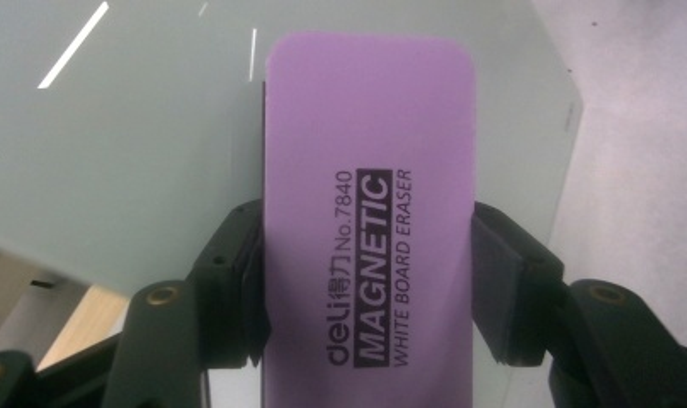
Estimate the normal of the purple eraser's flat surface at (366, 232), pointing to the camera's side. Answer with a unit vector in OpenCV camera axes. (0.12, -0.04, -0.99)
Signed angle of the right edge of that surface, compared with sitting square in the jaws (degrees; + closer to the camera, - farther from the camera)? -4
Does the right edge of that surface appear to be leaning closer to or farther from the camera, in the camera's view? Farther.
